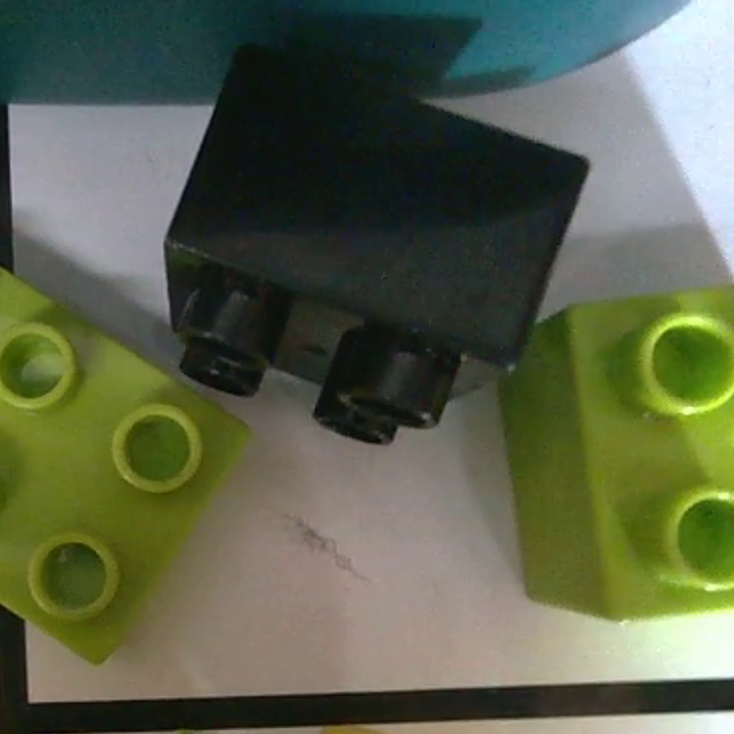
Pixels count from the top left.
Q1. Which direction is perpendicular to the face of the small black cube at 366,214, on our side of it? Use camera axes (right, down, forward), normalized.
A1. x=0.18, y=-0.20, z=-0.96

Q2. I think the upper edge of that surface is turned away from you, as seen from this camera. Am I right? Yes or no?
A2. Yes

